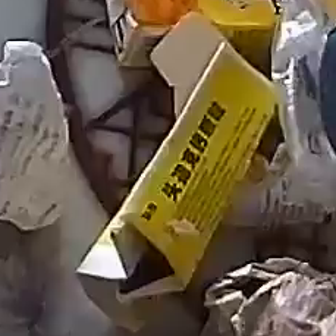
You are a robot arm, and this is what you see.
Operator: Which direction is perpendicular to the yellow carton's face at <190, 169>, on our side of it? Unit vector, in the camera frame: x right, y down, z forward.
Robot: (0.58, -0.31, -0.75)
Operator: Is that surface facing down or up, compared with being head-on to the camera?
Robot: Up.
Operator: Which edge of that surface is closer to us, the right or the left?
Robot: The left edge.
